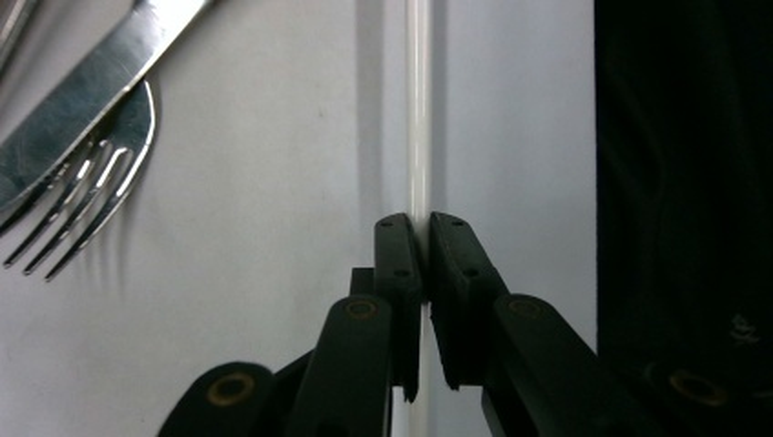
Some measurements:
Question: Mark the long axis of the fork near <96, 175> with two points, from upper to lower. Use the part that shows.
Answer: <158, 88> and <25, 274>

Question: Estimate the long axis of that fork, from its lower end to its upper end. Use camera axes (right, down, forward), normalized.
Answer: (0.62, -0.78, -0.07)

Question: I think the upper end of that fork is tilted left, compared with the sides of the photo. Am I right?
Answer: no

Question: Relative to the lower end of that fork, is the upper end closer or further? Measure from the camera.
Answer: closer

